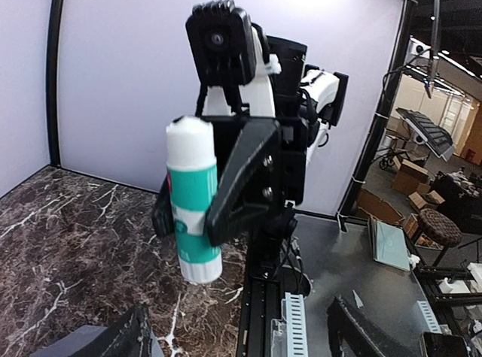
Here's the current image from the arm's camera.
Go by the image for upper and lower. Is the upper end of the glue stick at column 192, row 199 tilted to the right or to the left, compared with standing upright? Left.
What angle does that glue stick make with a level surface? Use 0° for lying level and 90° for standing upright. 78°.
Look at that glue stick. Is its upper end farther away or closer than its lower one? Closer.
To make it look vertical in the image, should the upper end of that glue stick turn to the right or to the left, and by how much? Turn it right by 2°.
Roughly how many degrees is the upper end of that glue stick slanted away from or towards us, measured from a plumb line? Away by 9°.
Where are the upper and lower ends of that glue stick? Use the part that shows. column 190, row 115 and column 197, row 283
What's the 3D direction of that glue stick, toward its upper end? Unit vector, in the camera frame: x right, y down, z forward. x=0.03, y=-0.94, z=-0.34
